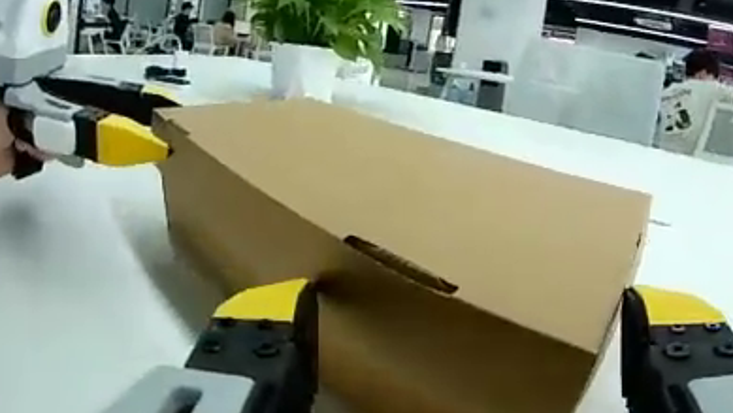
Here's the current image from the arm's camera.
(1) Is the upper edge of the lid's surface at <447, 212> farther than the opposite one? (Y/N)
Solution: Y
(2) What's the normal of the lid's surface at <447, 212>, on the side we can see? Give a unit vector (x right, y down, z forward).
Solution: x=0.05, y=-0.90, z=-0.44
